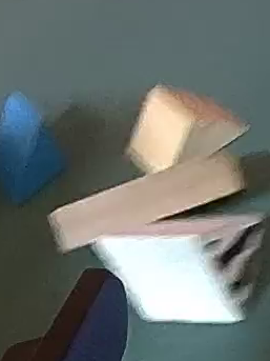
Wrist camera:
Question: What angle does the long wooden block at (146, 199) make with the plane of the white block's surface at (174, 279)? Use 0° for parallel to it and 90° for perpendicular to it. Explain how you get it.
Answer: Ends: right (241, 167); left (52, 231)
Axis, left to right (right, down, forward): [0.93, -0.32, -0.16]
Other normal: [-0.30, 0.69, -0.65]
Result: 24°

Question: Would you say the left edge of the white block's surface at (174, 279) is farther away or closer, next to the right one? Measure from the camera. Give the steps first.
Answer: Normal (right, down, forward): [-0.30, 0.69, -0.65]
Result: farther away

